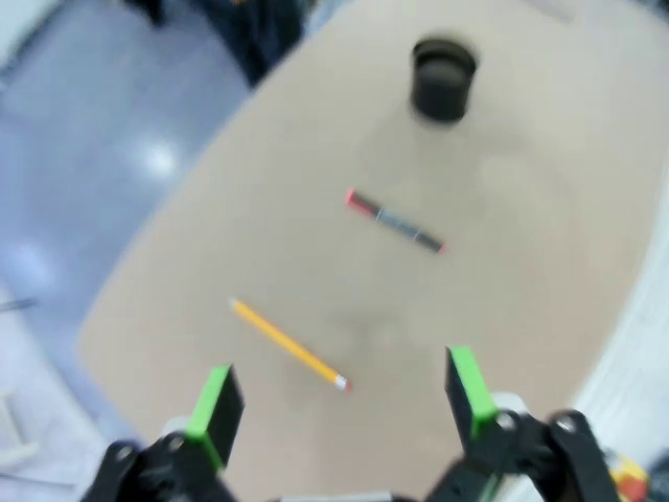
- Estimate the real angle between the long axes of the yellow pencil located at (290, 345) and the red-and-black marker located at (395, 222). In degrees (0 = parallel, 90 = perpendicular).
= 1°.
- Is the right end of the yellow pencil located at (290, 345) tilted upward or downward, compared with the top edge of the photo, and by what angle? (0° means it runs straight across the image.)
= 36° down.
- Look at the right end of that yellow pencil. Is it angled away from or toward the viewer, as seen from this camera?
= Toward.
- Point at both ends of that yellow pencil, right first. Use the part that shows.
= (351, 388) and (230, 300)
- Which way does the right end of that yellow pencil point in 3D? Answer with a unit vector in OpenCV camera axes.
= (0.81, 0.52, -0.26)
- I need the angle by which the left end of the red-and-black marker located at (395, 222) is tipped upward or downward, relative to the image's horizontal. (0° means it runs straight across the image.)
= 30° up.
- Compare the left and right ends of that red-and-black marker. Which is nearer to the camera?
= Right.
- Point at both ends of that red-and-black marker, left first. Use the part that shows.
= (346, 195) and (444, 251)
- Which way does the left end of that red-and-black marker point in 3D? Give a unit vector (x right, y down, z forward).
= (-0.83, -0.50, 0.26)
